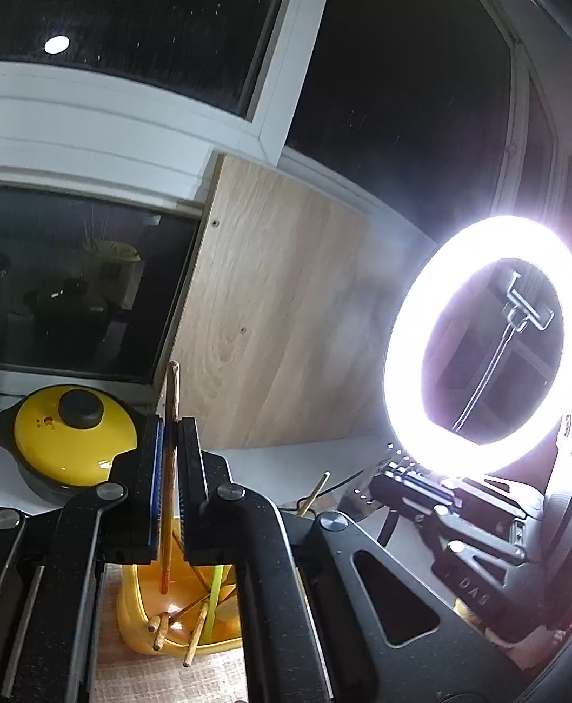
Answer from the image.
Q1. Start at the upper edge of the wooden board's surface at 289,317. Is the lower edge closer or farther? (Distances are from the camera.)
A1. farther

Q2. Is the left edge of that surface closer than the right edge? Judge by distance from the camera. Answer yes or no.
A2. yes

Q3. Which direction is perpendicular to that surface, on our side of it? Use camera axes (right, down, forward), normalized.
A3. (0.57, 0.44, -0.70)

